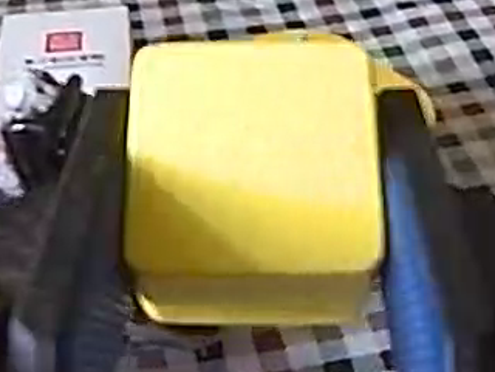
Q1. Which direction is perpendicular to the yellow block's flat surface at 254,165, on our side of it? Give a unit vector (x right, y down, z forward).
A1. x=-0.04, y=-0.26, z=-0.97

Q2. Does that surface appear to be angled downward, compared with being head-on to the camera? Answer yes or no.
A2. No.

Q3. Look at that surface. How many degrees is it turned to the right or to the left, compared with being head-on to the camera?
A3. 2 degrees left.

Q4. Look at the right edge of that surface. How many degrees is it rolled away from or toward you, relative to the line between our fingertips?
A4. 3 degrees toward.

